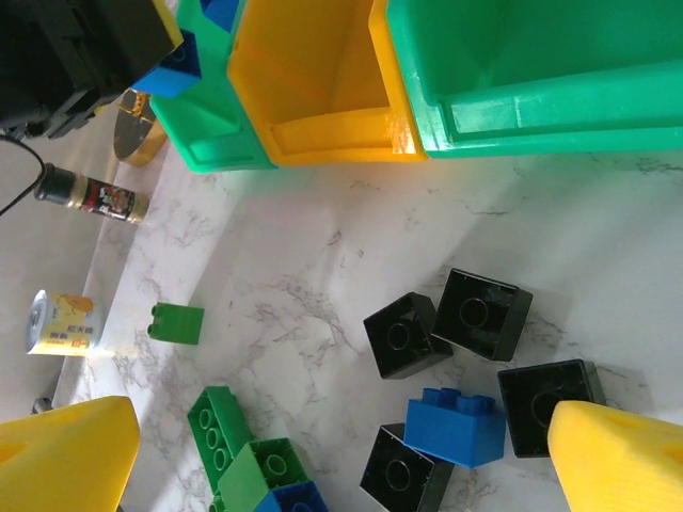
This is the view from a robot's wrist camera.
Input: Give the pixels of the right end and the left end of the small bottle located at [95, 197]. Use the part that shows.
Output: [146, 211] and [37, 180]
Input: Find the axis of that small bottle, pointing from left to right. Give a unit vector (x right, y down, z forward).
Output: (0.70, 0.21, 0.68)
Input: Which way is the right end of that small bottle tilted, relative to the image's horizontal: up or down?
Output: down
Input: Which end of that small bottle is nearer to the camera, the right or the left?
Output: left
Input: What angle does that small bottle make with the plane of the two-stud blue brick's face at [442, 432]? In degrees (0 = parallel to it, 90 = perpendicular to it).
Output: 86 degrees
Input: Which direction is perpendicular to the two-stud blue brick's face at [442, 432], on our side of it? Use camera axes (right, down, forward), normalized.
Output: (-0.65, -0.25, -0.72)
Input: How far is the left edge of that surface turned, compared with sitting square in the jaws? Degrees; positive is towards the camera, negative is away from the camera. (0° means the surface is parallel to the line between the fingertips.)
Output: -40
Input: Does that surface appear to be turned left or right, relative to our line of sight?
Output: left
